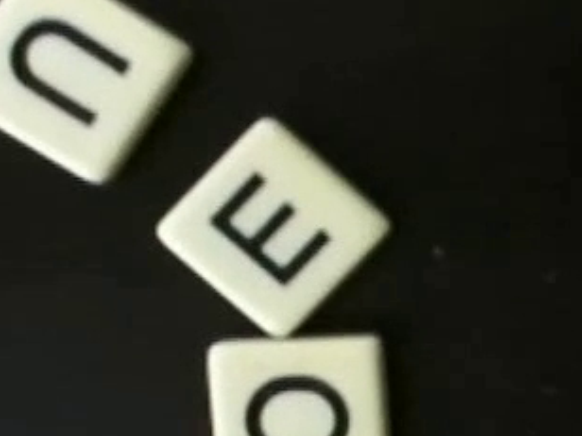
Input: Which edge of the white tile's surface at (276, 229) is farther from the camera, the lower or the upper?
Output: the lower edge
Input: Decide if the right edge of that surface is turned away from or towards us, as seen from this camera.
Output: towards
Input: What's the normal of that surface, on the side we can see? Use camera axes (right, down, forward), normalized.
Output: x=-0.27, y=0.14, z=-0.95
